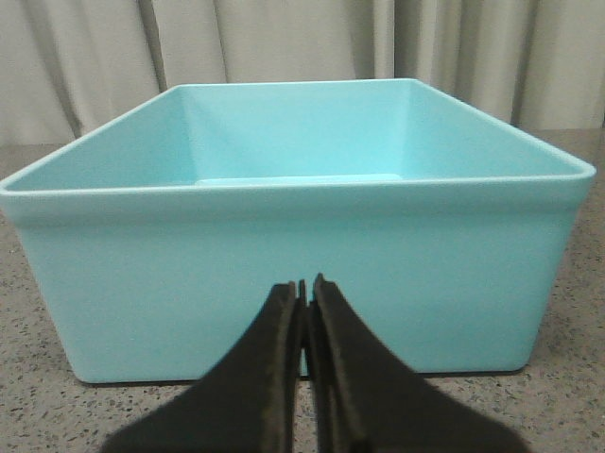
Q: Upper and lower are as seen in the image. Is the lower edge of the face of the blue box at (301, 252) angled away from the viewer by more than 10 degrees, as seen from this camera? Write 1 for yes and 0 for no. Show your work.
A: Normal (right, down, forward): x=0.02, y=0.49, z=-0.87
Result: 1
